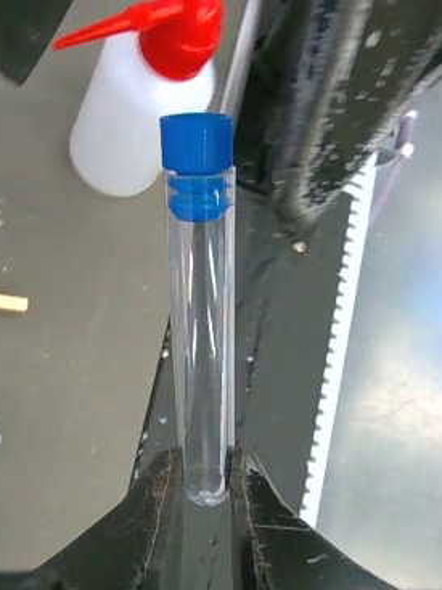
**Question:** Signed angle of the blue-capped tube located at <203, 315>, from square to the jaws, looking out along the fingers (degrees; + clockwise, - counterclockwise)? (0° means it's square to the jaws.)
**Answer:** -1

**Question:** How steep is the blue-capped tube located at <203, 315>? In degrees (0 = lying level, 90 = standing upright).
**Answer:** 40 deg.

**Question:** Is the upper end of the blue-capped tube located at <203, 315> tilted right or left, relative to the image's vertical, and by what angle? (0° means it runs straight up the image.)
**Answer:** 2 deg left.

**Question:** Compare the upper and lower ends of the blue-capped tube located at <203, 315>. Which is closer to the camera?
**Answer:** Upper.

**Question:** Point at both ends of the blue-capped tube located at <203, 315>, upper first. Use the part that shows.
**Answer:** <196, 113> and <209, 505>

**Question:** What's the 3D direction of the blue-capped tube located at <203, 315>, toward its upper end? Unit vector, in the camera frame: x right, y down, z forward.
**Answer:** x=-0.01, y=-0.88, z=-0.47

